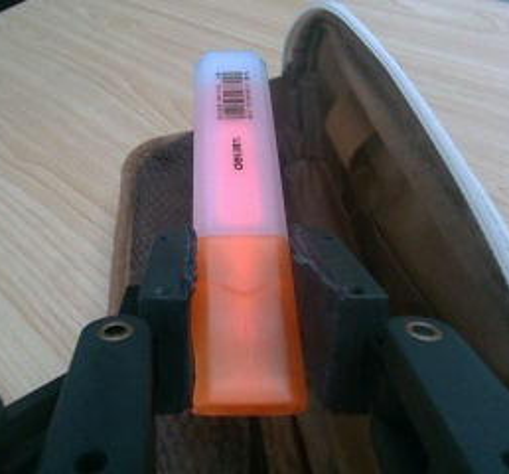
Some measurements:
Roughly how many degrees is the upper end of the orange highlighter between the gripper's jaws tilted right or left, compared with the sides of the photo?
3 degrees left
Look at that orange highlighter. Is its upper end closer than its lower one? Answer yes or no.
no
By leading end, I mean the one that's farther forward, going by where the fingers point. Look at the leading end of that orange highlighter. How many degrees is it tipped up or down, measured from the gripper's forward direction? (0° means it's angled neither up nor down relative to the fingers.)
45 degrees up
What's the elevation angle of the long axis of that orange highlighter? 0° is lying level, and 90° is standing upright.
12 degrees
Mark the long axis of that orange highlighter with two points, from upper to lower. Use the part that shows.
(234, 50) and (250, 415)
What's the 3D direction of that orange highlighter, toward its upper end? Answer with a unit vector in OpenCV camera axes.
[-0.05, -0.89, 0.46]
